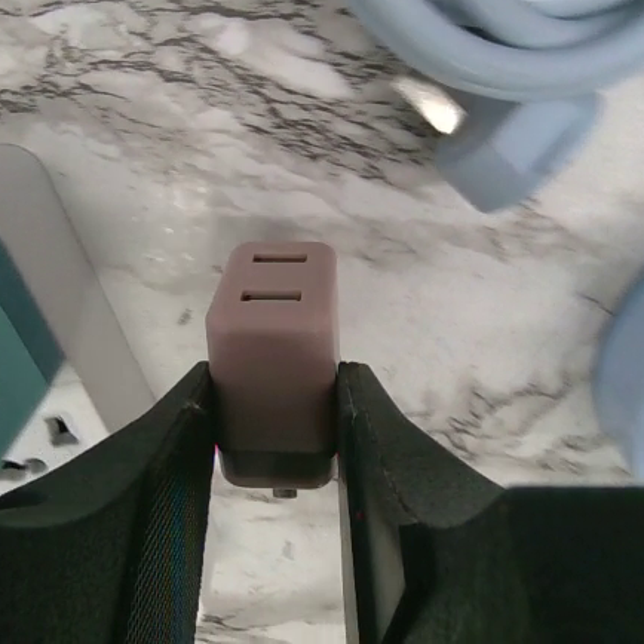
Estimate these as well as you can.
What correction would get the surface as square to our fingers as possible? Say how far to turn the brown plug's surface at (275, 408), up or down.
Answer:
Turn it 23 deg down.
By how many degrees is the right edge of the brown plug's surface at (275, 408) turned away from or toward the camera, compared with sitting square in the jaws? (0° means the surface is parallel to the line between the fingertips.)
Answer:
4 deg toward.
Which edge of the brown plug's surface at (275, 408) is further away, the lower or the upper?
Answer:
Lower.
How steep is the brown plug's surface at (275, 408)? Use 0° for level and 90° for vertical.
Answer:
3 deg.
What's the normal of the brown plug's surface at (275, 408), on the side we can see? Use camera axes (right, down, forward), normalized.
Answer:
[-0.04, 0.49, -0.87]
